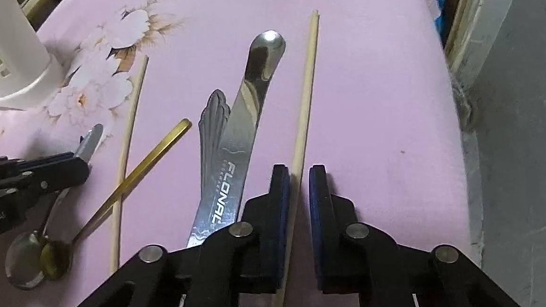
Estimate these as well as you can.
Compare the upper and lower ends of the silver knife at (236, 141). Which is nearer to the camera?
Lower

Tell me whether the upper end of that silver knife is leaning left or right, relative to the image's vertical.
Right

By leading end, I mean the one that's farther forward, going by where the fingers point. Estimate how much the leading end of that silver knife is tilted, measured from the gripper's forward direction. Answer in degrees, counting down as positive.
-41

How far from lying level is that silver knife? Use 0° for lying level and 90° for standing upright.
1 deg

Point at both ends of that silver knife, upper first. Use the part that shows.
(273, 30) and (205, 253)

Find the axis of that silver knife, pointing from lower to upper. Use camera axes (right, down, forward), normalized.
(0.21, -0.90, 0.38)

